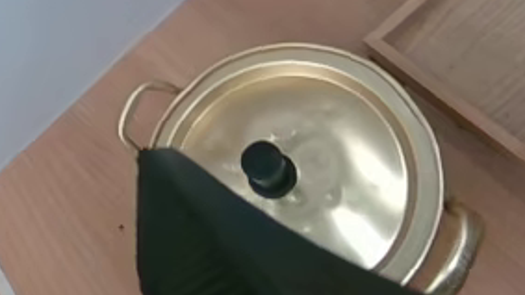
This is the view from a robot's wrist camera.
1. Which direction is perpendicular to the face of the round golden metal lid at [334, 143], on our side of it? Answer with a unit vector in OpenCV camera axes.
[-0.28, -0.40, -0.88]
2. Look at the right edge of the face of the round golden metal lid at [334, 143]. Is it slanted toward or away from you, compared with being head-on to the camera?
toward
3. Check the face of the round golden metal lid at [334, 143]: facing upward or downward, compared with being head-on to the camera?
up
